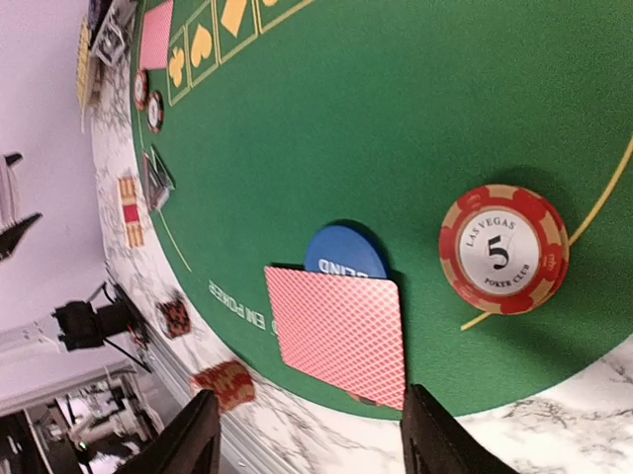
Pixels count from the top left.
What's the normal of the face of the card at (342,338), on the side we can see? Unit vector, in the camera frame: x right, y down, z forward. [-0.71, 0.21, -0.67]
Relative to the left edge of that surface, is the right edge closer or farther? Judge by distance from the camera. Closer.
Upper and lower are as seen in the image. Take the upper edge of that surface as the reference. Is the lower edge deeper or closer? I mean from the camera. Deeper.
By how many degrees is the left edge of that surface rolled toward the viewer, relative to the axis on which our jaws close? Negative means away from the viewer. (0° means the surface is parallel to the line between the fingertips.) -47
